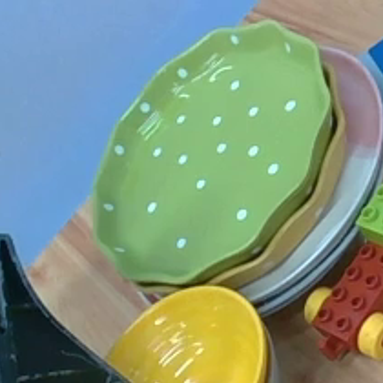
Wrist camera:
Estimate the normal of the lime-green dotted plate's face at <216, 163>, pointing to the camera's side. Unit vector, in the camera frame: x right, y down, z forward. [-0.61, -0.50, -0.61]
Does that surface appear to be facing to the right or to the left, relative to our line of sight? To the left.
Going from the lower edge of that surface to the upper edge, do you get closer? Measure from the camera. No.
